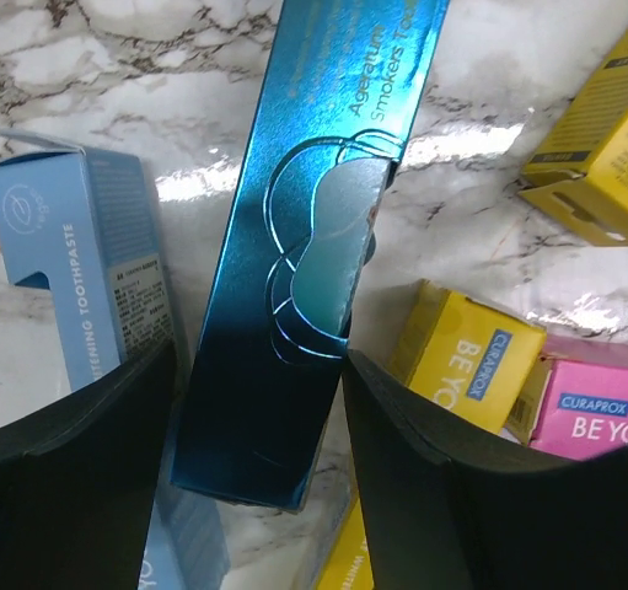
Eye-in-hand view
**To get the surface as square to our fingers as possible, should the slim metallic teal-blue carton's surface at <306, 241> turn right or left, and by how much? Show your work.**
Normal (right, down, forward): x=0.07, y=0.14, z=-0.99
Fingers: x=-0.05, y=-0.76, z=0.65
Result: turn it 1° right

